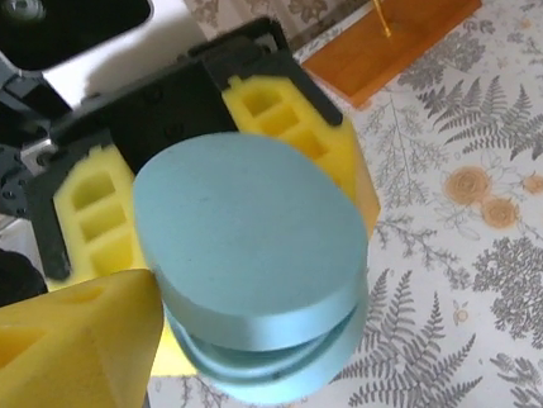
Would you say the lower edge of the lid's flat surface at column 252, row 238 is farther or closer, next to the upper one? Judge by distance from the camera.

Closer

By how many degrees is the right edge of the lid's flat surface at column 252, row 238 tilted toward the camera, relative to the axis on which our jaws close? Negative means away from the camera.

0

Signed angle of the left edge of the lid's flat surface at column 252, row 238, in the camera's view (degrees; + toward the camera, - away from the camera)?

-11

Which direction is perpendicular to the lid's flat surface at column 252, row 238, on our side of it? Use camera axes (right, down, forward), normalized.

x=-0.13, y=-0.61, z=-0.78

